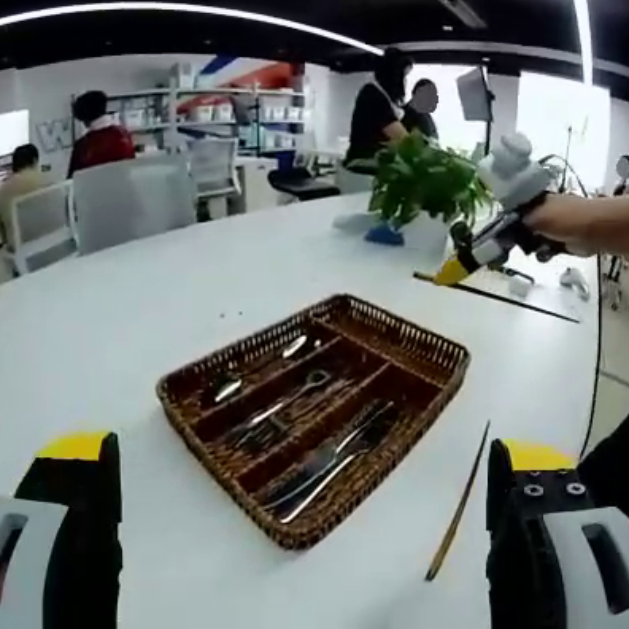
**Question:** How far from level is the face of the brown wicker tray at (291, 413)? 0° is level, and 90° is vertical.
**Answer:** 1 degree

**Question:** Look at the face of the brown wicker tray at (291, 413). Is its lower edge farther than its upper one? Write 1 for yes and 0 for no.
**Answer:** 0

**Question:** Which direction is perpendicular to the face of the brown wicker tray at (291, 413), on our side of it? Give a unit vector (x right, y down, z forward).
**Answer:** [0.04, -0.83, -0.55]

